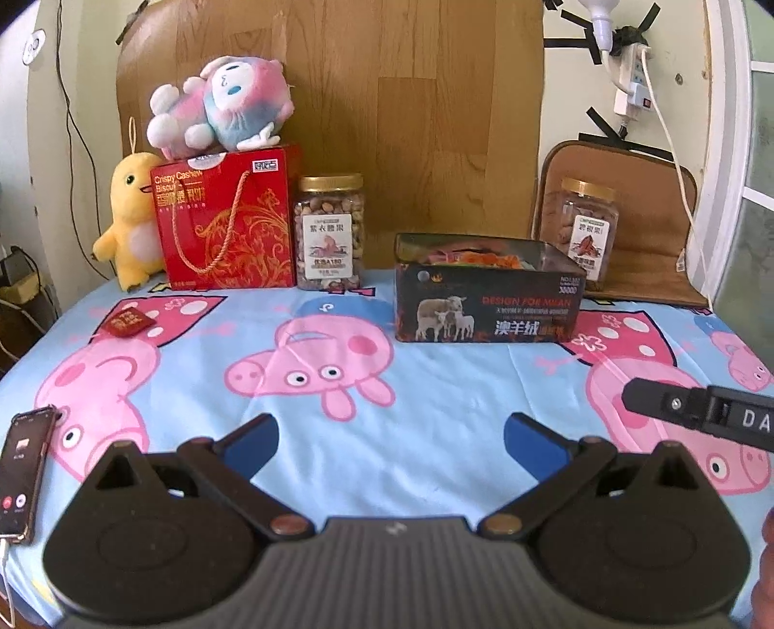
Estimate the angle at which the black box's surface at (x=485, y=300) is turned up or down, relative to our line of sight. 24 degrees down
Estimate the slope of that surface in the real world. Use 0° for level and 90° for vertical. 86 degrees
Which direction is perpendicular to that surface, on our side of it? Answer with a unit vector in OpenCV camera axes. (0.00, 0.43, -0.90)
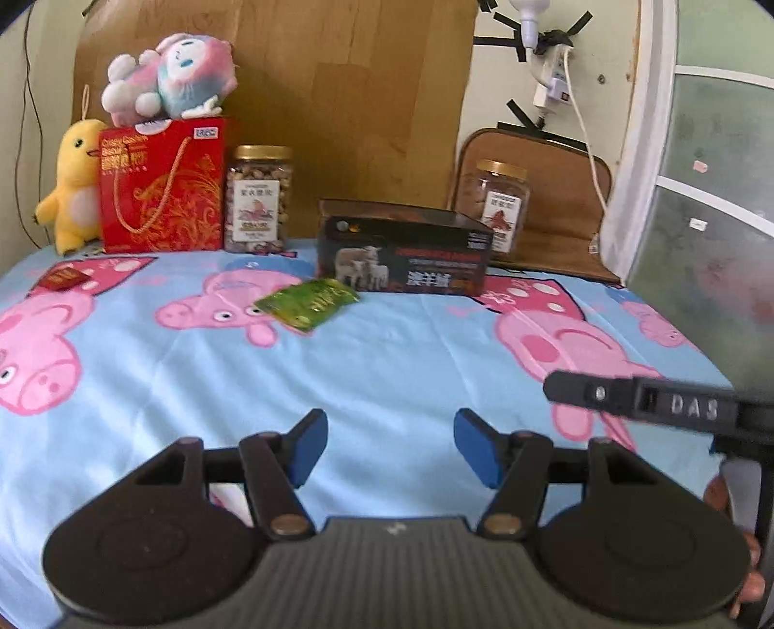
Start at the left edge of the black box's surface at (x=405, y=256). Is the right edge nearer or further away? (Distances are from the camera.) Further away
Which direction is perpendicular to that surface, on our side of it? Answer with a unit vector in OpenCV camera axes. (0.20, 0.43, -0.88)
